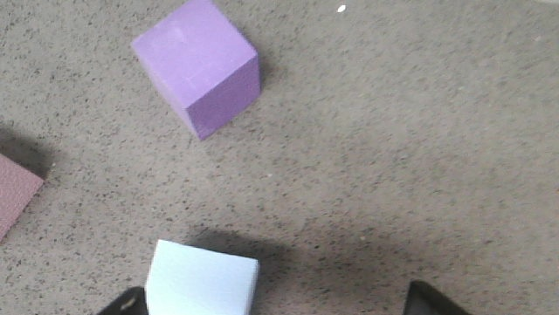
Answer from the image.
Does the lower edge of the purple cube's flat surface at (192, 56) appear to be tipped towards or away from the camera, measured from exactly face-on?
Towards the camera.

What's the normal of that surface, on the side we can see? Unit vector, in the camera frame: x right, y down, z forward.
(0.04, -0.29, -0.96)

